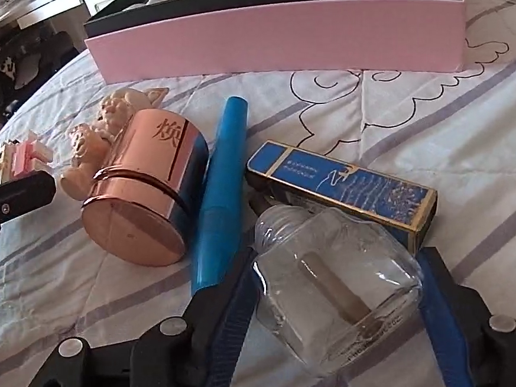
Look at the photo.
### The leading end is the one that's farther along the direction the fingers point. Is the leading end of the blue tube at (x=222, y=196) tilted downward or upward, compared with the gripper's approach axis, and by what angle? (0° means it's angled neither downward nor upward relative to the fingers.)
upward by 28°

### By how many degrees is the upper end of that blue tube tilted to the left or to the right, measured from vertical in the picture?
to the right by 9°

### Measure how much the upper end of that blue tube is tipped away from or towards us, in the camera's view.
away from us by 46°

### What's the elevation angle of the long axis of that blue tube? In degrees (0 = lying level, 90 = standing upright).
3°

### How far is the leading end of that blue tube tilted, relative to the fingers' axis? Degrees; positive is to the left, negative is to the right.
6

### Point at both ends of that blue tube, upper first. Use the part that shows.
(x=240, y=97) and (x=209, y=295)

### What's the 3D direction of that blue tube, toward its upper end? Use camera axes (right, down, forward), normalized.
[0.05, -0.73, 0.68]

